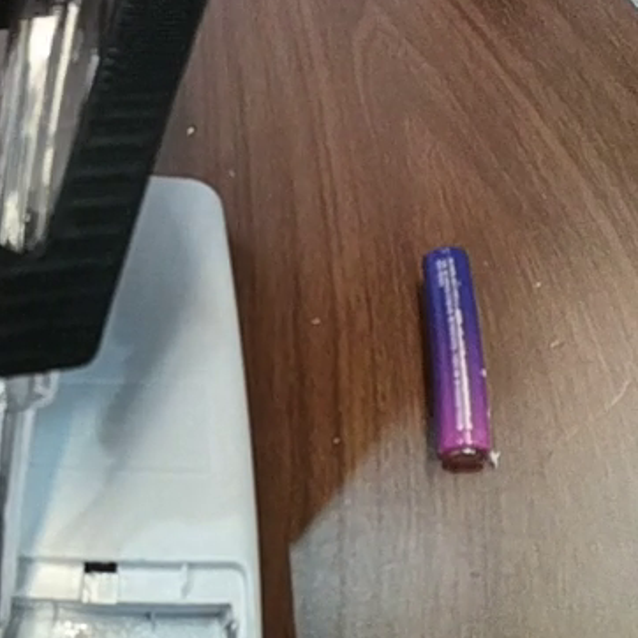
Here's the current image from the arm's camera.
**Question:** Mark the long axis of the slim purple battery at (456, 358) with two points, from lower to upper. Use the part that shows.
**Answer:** (463, 469) and (441, 247)

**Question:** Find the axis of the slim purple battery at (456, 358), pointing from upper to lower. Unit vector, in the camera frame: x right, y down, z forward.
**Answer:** [0.00, 0.85, -0.53]

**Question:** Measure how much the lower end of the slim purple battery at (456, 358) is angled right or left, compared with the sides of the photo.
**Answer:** 6° right

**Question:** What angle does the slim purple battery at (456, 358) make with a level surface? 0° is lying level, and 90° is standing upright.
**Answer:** 1°

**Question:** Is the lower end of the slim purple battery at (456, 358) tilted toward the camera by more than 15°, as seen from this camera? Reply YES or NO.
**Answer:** YES

